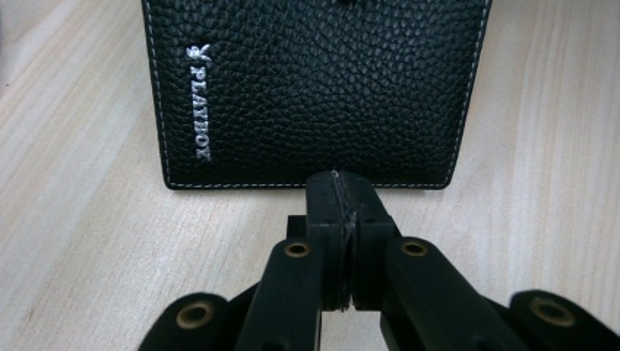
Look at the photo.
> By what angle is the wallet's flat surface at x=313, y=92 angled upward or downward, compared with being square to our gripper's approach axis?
Down by 2 deg
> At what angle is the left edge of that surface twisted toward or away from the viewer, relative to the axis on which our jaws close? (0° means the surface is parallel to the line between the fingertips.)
Toward by 5 deg
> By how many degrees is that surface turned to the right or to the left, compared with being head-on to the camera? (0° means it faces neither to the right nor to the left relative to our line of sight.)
Right by 6 deg
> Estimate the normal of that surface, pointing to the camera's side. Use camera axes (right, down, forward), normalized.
[0.09, 0.33, -0.94]
